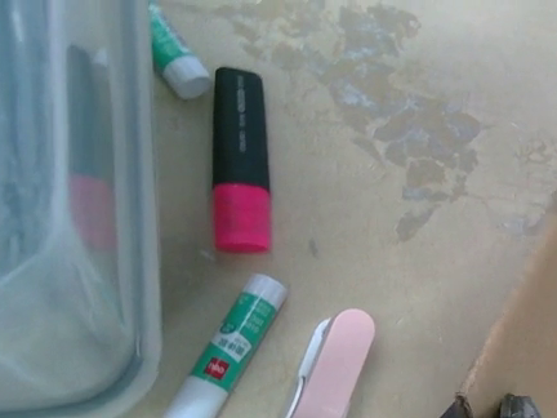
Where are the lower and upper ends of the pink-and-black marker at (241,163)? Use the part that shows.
(246,252) and (236,68)

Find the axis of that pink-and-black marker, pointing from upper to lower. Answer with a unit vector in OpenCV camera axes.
[0.03, 0.90, -0.42]

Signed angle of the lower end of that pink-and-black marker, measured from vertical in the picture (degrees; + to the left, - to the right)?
-3

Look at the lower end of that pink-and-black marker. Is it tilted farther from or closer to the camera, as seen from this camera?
Closer.

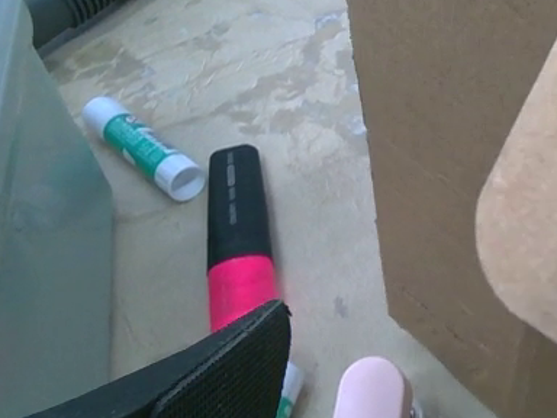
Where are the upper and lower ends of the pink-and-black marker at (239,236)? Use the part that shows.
(235,145) and (243,328)

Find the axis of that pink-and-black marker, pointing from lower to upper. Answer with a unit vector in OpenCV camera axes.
[-0.07, -0.73, 0.68]

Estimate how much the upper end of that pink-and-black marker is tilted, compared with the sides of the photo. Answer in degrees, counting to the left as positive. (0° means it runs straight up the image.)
3

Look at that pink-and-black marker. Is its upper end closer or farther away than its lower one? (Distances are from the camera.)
Farther away.

